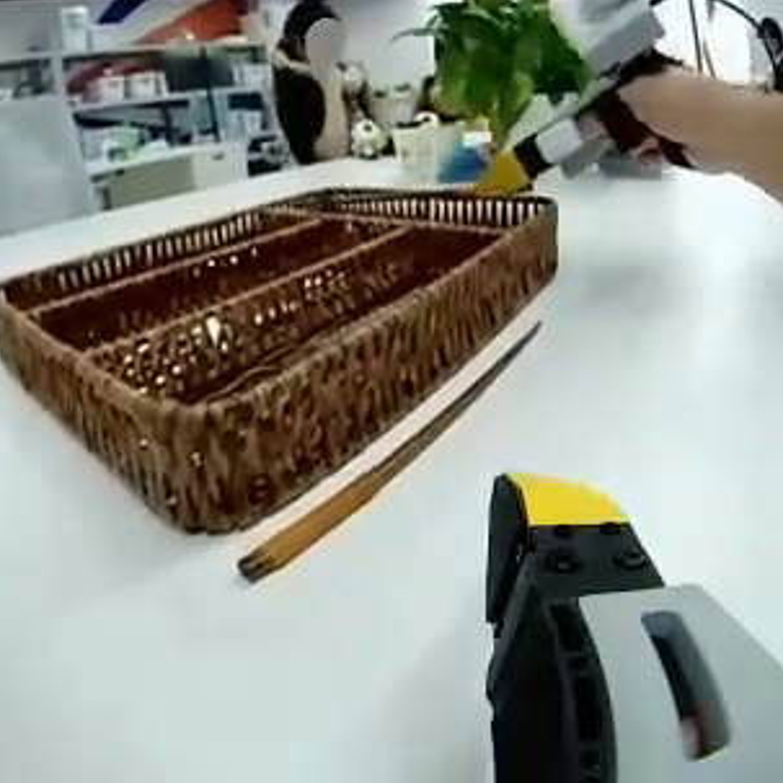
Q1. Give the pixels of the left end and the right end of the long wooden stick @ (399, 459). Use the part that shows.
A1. (241, 575) and (540, 323)

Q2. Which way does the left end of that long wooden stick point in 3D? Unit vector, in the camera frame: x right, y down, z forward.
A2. (-0.57, 0.41, -0.71)

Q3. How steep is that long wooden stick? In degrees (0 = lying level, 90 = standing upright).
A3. 1°

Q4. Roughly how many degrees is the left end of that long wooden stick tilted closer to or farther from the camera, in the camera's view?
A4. closer to the camera by 48°

